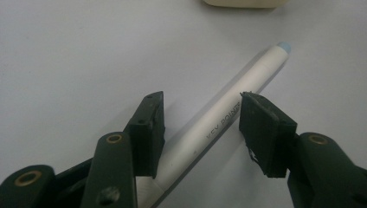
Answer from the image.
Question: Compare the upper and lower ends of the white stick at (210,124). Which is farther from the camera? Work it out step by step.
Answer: Ends: lower (136,204); upper (286,42)
Axis, upper to lower (right, down, forward): [-0.68, 0.64, -0.34]
Result: Upper.

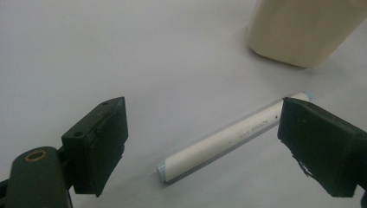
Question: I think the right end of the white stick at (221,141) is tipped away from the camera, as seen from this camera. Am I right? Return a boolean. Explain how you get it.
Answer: Ends: right (286,107); left (159,173)
Axis, left to right (right, down, forward): [0.86, -0.33, 0.38]
Result: True

